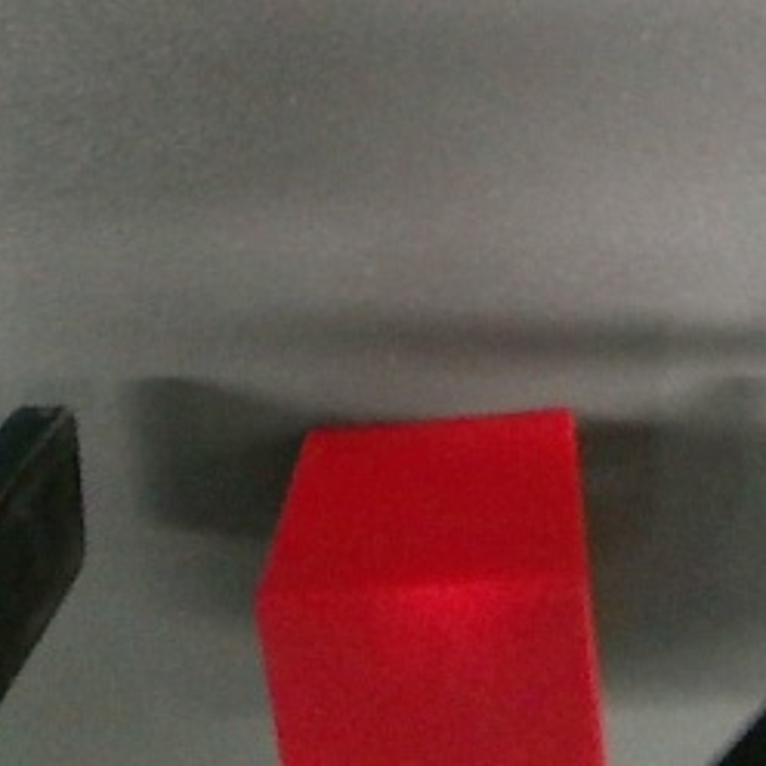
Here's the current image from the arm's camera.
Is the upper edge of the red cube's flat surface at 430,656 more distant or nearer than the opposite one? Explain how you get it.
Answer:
Normal (right, down, forward): [-0.09, 0.41, -0.91]
Result: Nearer.
